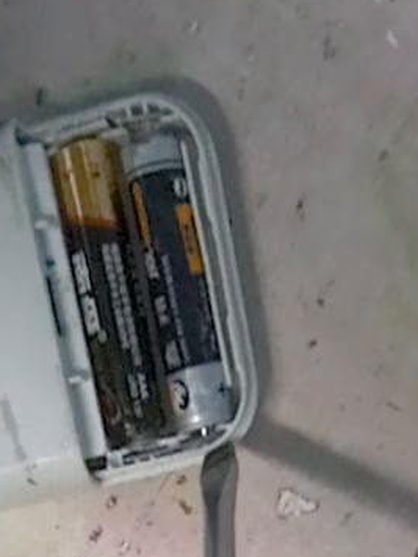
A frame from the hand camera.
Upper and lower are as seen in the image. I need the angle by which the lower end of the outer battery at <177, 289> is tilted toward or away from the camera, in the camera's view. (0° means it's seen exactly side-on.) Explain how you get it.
Ends: lower <204, 428>; upper <147, 136>
Axis, upper to lower (right, down, forward): x=0.21, y=0.96, z=-0.16
Result: 9 deg toward

